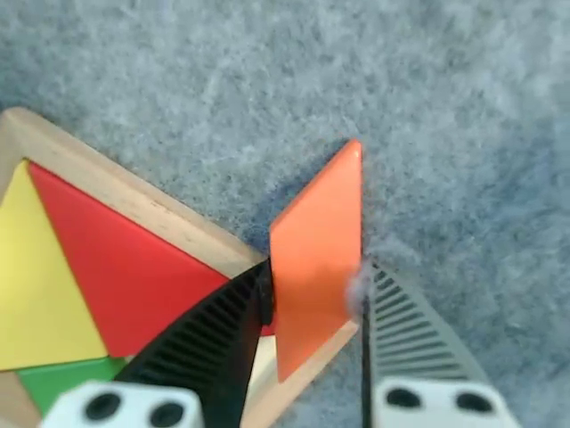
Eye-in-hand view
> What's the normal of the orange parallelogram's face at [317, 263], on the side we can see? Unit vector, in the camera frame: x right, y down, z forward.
[-0.03, 0.35, -0.94]
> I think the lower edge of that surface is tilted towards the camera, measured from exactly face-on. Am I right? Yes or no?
no
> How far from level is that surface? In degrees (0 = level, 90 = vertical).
4°
